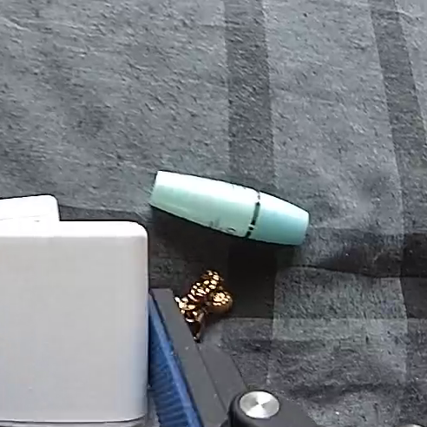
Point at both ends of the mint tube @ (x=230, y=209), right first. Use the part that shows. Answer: (x=307, y=232) and (x=152, y=185)
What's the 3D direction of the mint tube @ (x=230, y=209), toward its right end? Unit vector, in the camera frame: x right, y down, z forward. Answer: x=0.95, y=0.29, z=0.10
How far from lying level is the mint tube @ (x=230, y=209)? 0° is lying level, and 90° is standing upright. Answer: 3°
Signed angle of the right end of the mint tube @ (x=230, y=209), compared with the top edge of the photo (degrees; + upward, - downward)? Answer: -17
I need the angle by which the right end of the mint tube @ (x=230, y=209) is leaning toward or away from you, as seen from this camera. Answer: 8° away
